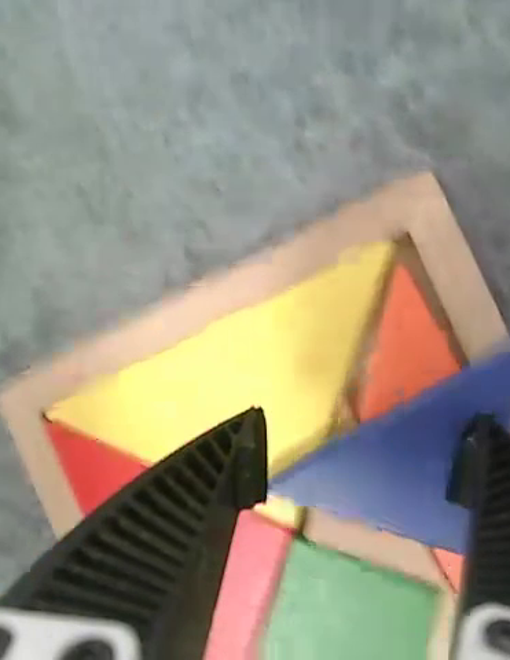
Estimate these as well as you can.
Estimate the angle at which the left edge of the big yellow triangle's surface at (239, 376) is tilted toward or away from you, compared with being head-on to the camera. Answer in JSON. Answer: {"direction": "away", "degrees": 20}
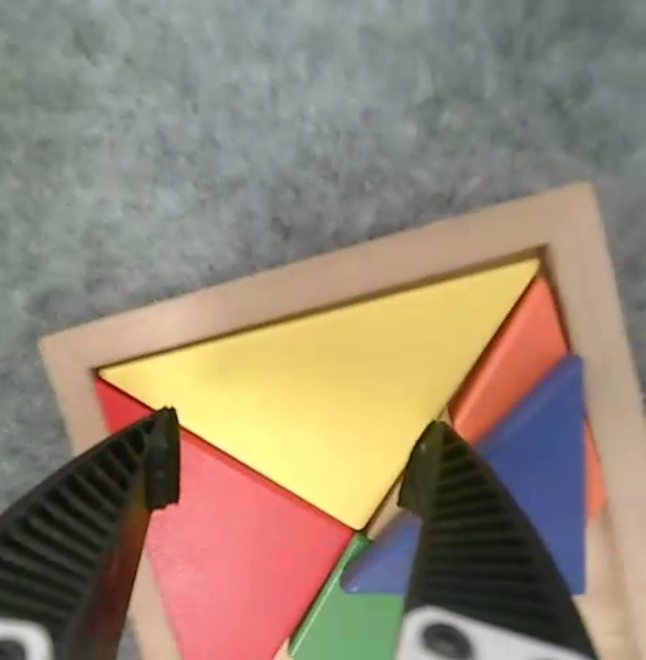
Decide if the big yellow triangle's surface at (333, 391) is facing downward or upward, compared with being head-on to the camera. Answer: down
